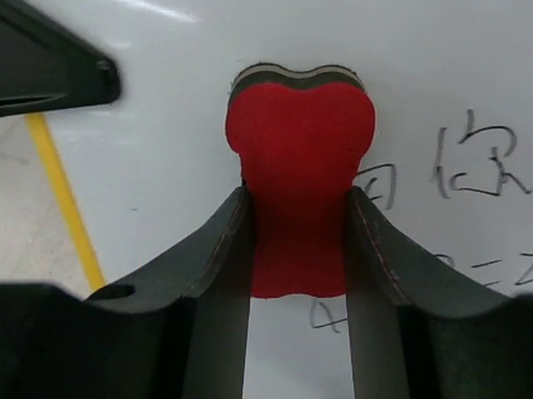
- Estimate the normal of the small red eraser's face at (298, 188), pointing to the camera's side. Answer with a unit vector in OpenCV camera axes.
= (0.04, 0.59, -0.81)
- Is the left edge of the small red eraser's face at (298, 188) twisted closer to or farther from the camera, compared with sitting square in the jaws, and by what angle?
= closer by 6 degrees
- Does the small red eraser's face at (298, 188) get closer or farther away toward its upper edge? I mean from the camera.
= closer
